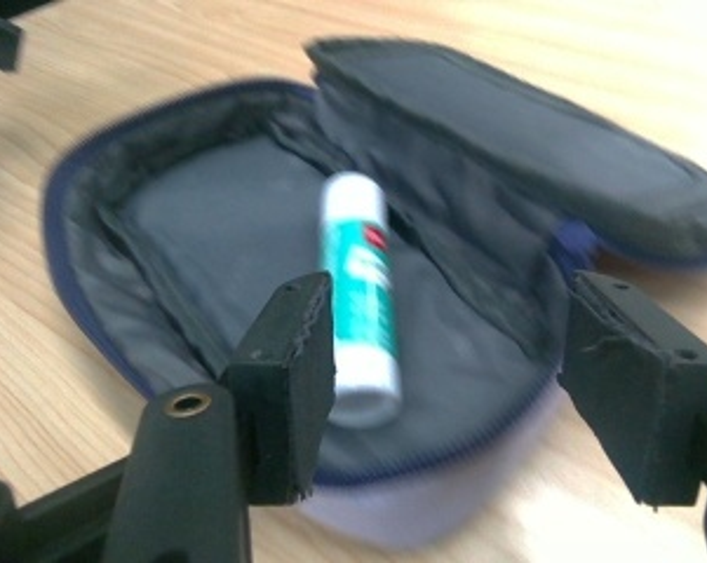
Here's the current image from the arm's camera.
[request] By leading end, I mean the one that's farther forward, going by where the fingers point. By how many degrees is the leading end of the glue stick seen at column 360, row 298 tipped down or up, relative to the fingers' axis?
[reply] 33 degrees up.
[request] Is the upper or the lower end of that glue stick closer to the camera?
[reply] The lower end.
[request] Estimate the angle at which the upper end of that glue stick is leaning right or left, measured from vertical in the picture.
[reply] 7 degrees left.
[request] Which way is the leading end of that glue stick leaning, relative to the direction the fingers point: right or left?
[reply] Left.
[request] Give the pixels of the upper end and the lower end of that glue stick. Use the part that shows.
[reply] column 346, row 172 and column 375, row 426
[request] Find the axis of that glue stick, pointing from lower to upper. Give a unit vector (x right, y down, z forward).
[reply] (-0.08, -0.77, 0.63)
